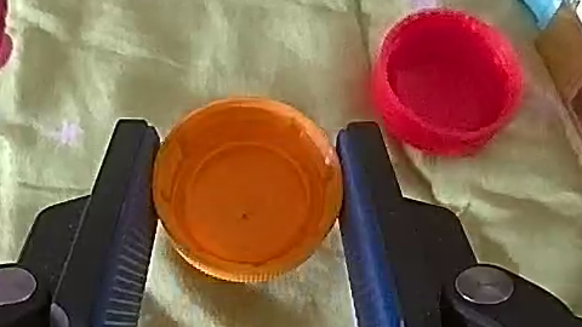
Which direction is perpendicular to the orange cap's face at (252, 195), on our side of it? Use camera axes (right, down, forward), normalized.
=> x=0.16, y=0.00, z=-0.99
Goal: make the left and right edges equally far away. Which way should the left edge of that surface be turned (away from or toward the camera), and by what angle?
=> Turn it away from the camera by 6 degrees
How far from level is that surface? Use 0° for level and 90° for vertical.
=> 24 degrees
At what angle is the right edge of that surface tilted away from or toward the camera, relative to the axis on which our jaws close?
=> Away by 5 degrees
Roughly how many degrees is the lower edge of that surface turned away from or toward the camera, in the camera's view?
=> Away by 3 degrees
